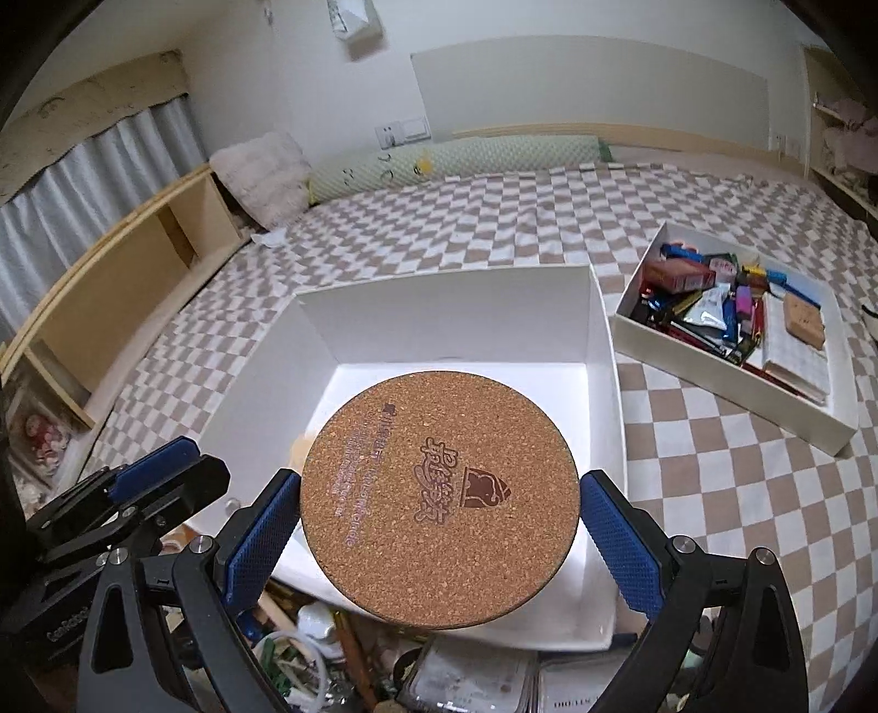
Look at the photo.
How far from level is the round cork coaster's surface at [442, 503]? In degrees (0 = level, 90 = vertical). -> 13°
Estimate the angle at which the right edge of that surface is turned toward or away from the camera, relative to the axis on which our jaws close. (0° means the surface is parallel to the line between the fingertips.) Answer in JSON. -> {"direction": "none", "degrees": 0}
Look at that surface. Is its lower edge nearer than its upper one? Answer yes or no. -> Yes
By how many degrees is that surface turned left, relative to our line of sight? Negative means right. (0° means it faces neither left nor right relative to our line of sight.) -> 0
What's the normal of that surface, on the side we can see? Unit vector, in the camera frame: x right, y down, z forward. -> x=0.00, y=-0.69, z=-0.73
